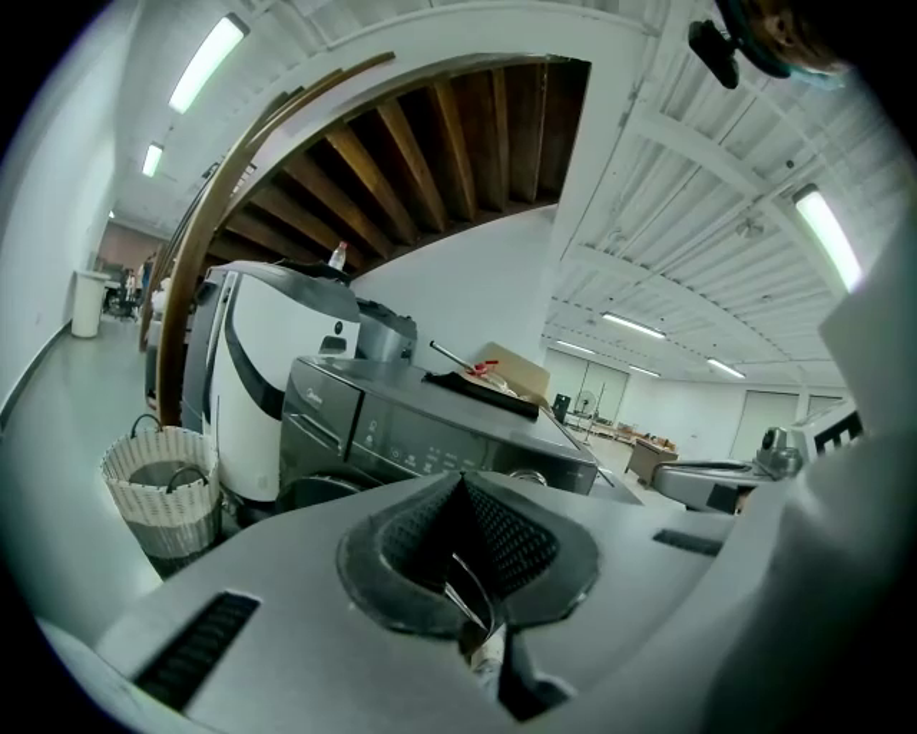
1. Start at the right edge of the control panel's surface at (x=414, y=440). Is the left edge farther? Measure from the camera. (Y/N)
Y
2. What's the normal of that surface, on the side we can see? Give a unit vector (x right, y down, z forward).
x=-0.18, y=-0.10, z=-0.98
